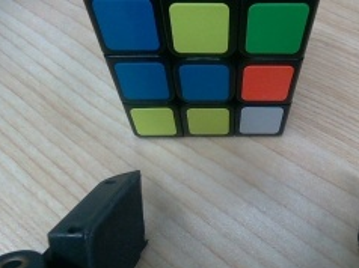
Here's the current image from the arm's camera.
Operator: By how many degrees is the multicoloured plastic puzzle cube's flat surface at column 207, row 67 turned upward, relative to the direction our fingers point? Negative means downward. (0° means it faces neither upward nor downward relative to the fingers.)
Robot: -43
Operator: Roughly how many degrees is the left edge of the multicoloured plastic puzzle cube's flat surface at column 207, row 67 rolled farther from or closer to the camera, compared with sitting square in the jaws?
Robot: 0 deg
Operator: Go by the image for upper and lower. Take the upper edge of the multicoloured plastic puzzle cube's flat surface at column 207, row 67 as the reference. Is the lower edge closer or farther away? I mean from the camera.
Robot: farther away
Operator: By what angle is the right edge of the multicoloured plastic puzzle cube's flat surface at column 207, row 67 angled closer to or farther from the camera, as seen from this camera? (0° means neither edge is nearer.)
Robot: closer to the camera by 2 deg
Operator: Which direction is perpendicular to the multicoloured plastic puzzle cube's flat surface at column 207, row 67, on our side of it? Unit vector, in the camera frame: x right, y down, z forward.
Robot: [-0.07, 0.80, -0.60]
